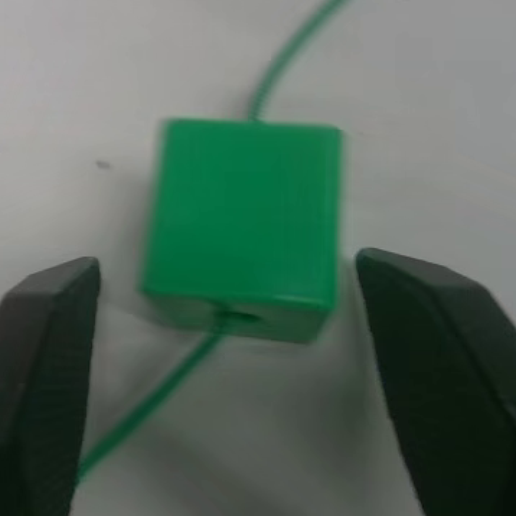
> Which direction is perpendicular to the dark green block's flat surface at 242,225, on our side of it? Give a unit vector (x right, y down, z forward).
[0.00, -0.18, -0.98]
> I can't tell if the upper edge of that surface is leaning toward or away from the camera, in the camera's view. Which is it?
Away
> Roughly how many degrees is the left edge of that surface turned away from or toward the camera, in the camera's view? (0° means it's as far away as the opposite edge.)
Away by 1 degree
